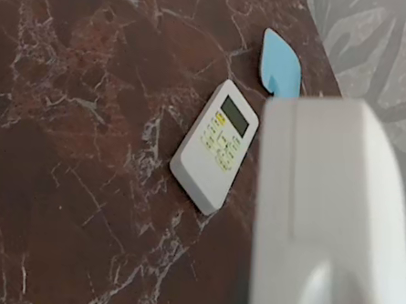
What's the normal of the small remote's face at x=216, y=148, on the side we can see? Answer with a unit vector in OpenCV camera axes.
(0.72, -0.40, -0.57)
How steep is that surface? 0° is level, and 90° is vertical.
0°.
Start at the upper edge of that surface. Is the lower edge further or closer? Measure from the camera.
Closer.
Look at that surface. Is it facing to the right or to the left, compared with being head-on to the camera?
To the right.
